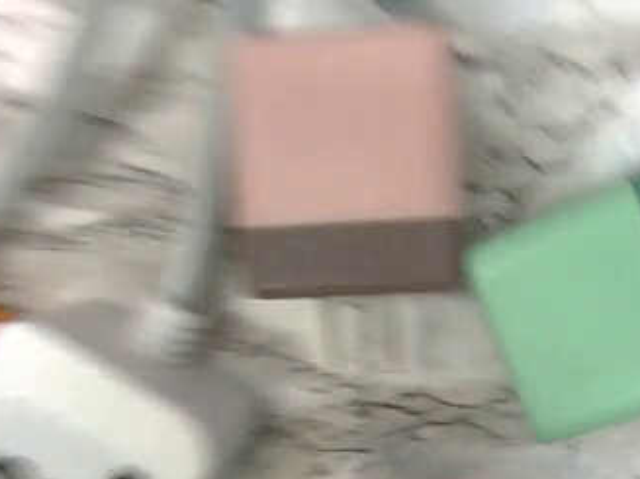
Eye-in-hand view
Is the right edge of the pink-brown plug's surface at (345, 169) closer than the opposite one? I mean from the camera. yes
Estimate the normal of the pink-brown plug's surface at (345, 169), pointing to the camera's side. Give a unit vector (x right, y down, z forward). [-0.20, 0.01, -0.98]
